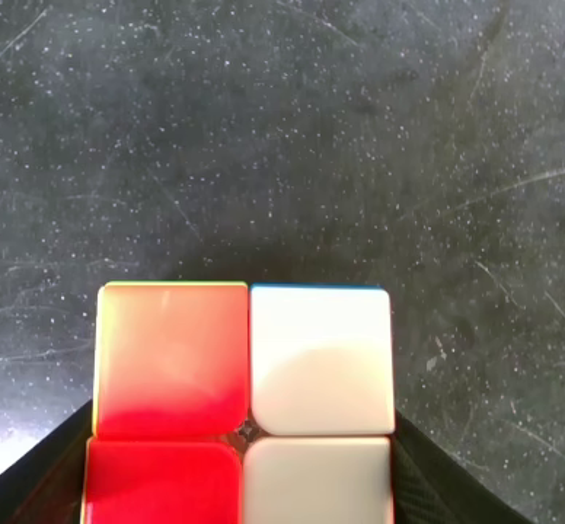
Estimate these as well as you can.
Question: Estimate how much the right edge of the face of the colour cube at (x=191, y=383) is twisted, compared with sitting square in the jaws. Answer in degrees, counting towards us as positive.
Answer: -4

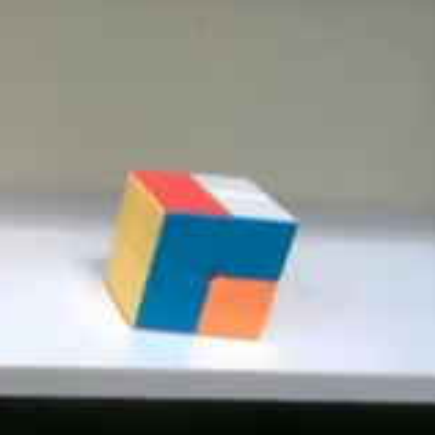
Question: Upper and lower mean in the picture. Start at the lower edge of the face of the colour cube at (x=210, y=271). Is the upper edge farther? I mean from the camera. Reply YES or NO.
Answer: NO

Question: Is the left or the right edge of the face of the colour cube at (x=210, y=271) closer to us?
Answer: The left edge.

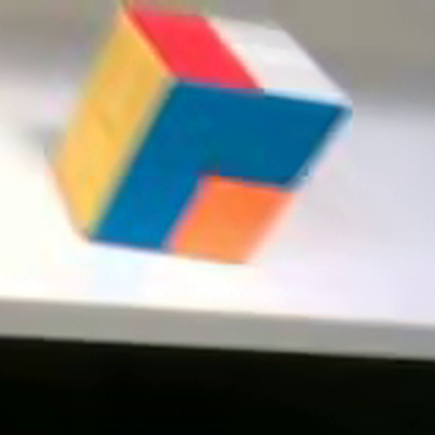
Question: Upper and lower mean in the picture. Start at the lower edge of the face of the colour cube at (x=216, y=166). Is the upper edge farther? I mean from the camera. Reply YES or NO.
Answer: NO

